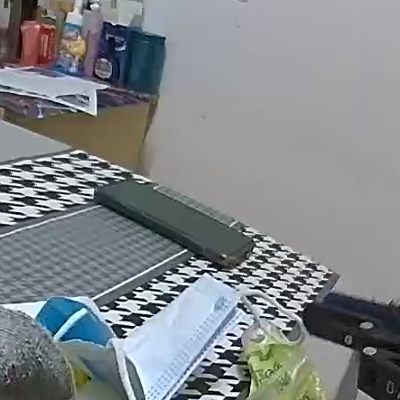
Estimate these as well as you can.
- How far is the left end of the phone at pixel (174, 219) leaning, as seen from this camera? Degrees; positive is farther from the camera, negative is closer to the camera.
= 20
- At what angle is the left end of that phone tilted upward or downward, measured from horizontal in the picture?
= Upward by 27 degrees.
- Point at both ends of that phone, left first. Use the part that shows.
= (99, 182) and (248, 258)
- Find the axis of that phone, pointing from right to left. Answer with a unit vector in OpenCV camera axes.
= x=-0.87, y=-0.39, z=0.31
